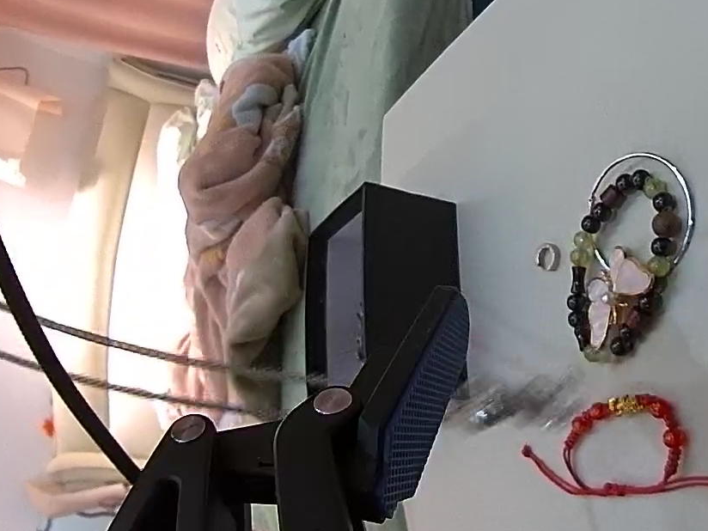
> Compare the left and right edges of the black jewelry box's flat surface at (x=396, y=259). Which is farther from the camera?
The right edge.
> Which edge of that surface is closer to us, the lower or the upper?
The lower edge.
